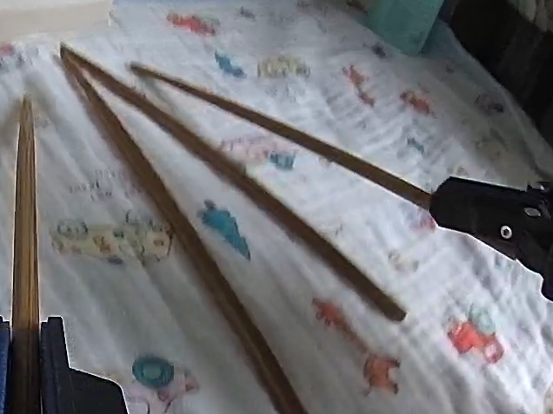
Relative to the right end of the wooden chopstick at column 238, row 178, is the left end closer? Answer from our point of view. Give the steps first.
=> Ends: left column 62, row 47; right column 401, row 321
Axis, right to left (right, down, forward): (-0.77, -0.62, 0.14)
Result: no
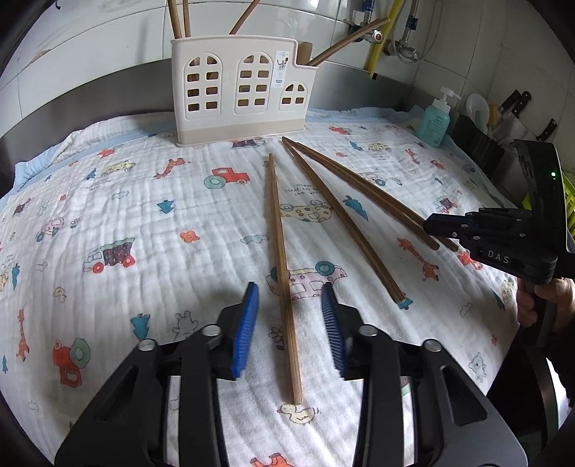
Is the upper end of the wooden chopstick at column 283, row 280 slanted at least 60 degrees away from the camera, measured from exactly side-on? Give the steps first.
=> Ends: upper column 270, row 153; lower column 298, row 404
Axis, lower to upper (right, down, forward): (-0.10, -0.76, 0.64)
Result: no
